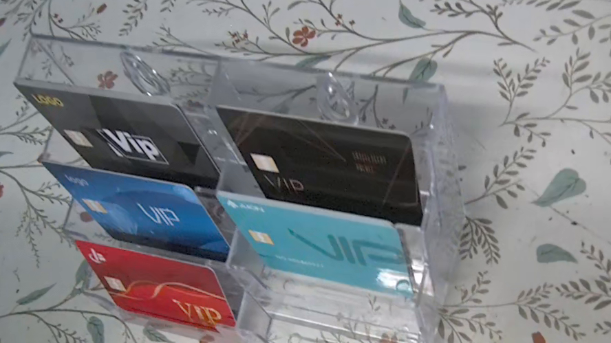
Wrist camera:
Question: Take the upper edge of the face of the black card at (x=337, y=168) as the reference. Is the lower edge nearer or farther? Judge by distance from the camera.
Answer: Farther

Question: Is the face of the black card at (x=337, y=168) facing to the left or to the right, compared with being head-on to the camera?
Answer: To the left

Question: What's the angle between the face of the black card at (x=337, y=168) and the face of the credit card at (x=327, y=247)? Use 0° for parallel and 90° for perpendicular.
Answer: 4°

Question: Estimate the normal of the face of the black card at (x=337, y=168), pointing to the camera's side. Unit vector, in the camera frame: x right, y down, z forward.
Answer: x=-0.44, y=0.68, z=-0.59

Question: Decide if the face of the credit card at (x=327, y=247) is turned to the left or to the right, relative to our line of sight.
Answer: To the left

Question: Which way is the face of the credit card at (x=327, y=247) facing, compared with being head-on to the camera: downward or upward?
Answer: Downward

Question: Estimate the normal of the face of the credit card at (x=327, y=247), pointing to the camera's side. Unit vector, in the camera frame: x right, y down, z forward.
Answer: x=-0.40, y=0.73, z=-0.55

